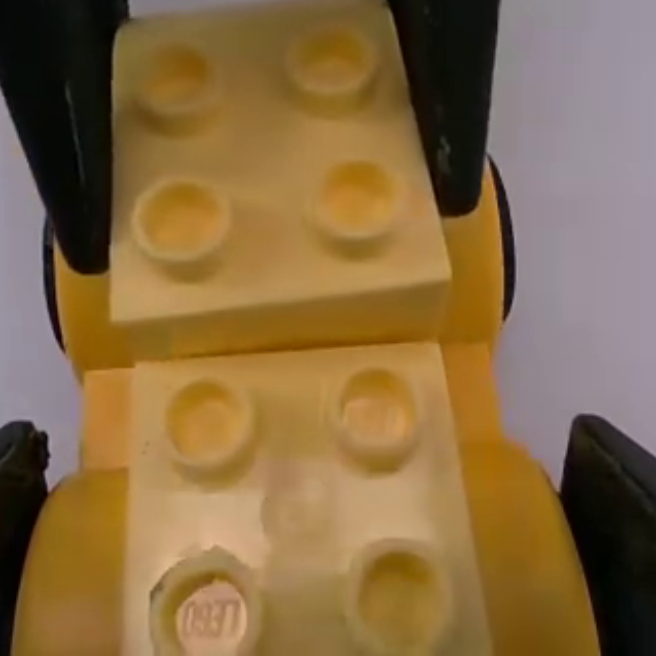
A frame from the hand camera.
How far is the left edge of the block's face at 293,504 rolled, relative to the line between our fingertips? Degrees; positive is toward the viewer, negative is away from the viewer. -4
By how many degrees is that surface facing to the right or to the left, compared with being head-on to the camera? Left by 6 degrees.
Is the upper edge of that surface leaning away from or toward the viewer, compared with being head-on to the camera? Away.
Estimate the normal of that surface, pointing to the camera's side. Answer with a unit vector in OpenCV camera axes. x=-0.06, y=-0.43, z=-0.90
